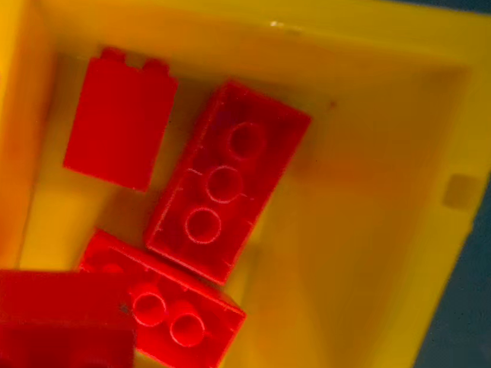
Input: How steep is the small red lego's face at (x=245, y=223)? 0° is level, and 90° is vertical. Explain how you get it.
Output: Normal (right, down, forward): x=0.34, y=0.04, z=-0.94
Up: x=0.31, y=0.08, z=-0.95
Result: 3 degrees
